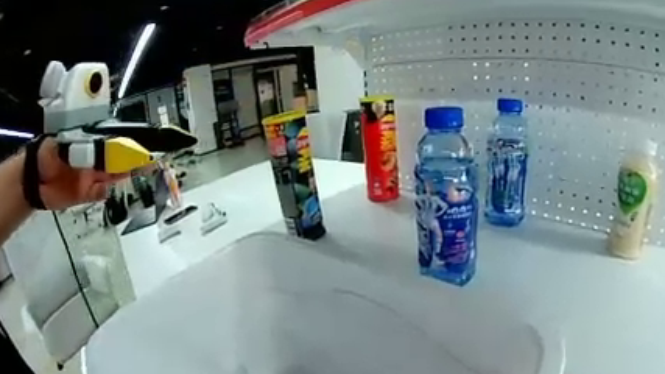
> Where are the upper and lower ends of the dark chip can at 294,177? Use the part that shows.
282,112 and 309,241
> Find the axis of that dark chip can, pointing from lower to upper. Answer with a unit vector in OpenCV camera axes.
(-0.17, -0.94, -0.30)
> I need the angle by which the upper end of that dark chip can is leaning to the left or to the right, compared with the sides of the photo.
left by 12°
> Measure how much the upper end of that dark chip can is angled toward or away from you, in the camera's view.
toward by 15°
